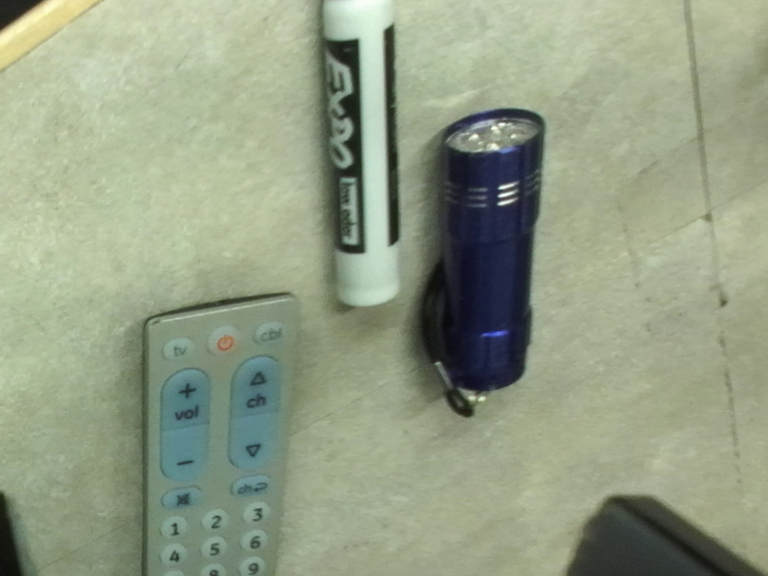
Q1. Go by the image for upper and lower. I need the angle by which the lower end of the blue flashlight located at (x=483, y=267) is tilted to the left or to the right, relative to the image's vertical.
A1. 2° to the left

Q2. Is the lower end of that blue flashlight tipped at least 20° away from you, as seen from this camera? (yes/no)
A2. yes

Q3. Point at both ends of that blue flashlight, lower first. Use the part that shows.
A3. (x=479, y=415) and (x=487, y=110)

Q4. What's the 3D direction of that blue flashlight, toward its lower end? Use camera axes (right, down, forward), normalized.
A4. x=0.07, y=0.85, z=0.53

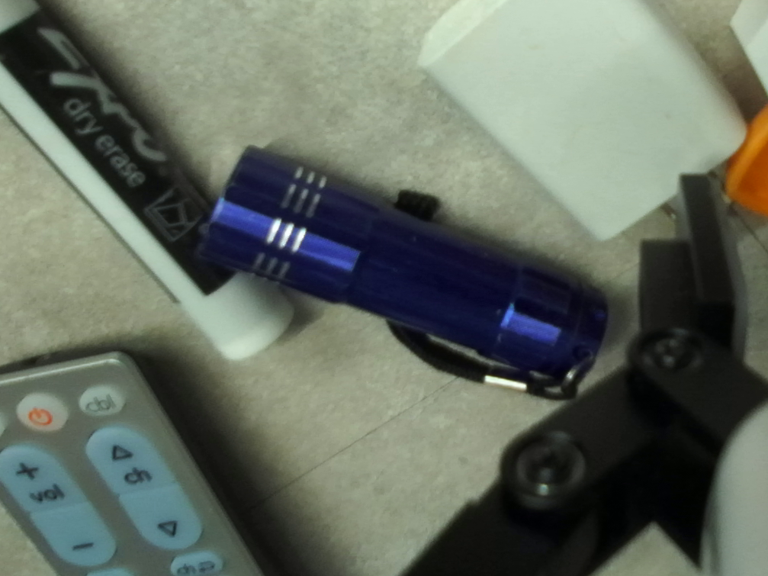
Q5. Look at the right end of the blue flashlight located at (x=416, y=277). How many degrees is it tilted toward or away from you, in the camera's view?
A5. 12° away from me

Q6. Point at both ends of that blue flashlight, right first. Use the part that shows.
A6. (x=599, y=348) and (x=218, y=199)

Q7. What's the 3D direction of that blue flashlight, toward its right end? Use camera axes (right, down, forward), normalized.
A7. x=0.91, y=0.37, z=0.16

